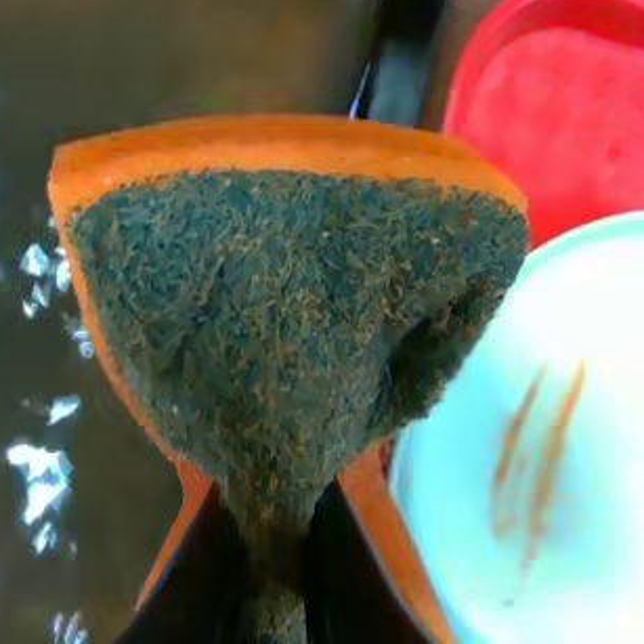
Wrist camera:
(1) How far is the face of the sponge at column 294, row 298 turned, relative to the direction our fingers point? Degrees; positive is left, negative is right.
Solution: -6
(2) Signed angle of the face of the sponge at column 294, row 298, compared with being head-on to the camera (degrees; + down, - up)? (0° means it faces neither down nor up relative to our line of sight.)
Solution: 13
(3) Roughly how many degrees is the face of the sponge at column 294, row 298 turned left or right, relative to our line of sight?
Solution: Right by 7 deg.
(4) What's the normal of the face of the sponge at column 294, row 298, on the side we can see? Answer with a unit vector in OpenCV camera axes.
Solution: [0.15, 0.25, -0.96]
